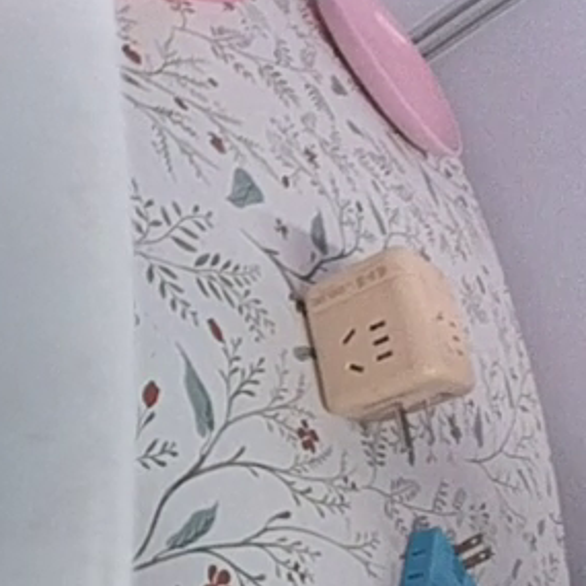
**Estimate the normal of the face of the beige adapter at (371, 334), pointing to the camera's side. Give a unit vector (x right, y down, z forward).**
[-0.58, -0.17, -0.80]

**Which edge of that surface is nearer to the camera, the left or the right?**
the right edge

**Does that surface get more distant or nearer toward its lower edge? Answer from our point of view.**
nearer

